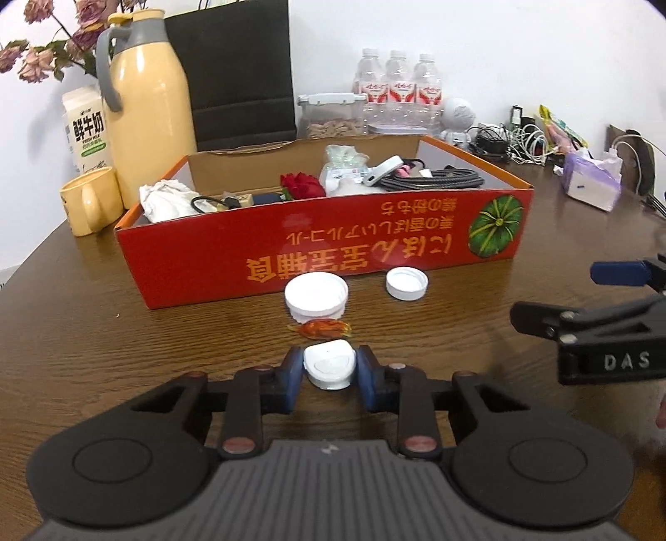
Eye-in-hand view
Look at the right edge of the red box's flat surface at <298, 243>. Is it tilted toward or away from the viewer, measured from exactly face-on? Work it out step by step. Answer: Normal (right, down, forward): [0.21, 0.59, -0.78]
Result: Away
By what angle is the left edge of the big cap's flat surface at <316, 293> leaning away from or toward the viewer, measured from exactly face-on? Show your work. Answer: Normal (right, down, forward): [0.03, -0.79, -0.61]
Result: 0°
